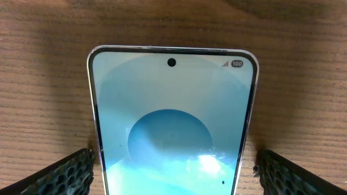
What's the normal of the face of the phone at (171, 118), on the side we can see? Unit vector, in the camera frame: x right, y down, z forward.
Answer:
[-0.02, 0.31, -0.95]
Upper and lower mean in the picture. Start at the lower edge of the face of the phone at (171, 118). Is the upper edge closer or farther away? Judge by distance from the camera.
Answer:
closer
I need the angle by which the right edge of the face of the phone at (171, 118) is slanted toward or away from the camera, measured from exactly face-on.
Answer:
2 deg toward
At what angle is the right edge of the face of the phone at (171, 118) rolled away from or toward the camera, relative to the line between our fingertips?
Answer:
1 deg toward
